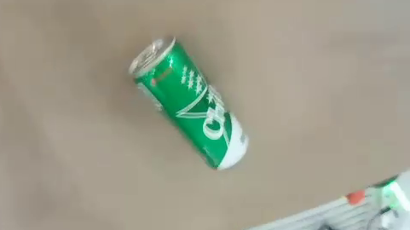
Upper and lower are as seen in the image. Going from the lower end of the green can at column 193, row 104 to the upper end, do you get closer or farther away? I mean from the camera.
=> closer
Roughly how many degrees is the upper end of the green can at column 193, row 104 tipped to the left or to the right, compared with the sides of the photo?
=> 38° left
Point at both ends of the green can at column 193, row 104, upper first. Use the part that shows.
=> column 146, row 47 and column 236, row 163
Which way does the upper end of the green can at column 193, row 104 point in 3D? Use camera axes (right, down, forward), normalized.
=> (-0.54, -0.73, -0.42)
